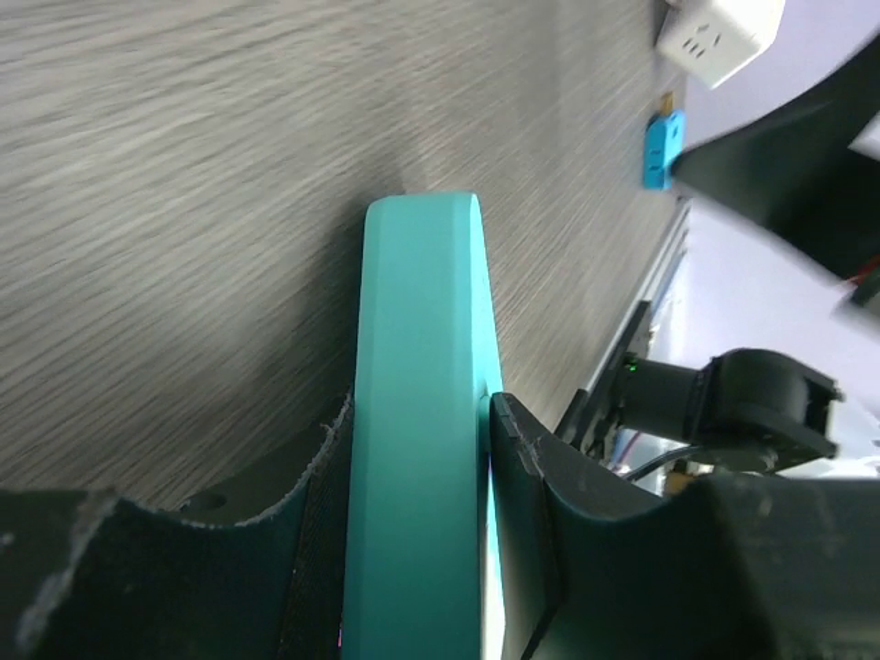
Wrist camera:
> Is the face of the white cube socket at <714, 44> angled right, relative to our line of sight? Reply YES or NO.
NO
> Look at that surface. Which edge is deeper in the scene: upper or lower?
lower
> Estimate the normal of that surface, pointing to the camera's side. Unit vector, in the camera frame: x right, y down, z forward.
x=-0.42, y=0.85, z=-0.32
